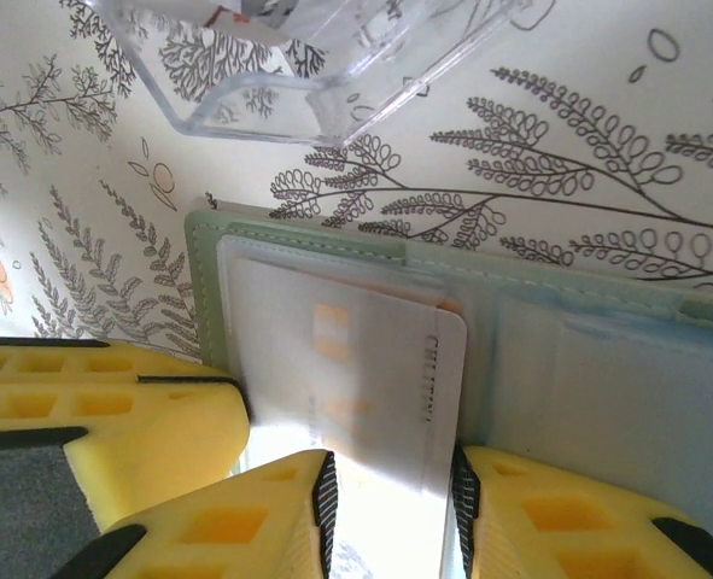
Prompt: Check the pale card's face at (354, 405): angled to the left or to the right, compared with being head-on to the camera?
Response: To the left.

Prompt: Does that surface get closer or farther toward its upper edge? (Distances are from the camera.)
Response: Closer.

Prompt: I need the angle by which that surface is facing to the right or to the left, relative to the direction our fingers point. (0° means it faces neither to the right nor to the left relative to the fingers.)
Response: 32° to the left.

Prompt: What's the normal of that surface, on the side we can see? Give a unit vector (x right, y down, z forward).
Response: x=-0.58, y=0.29, z=-0.76

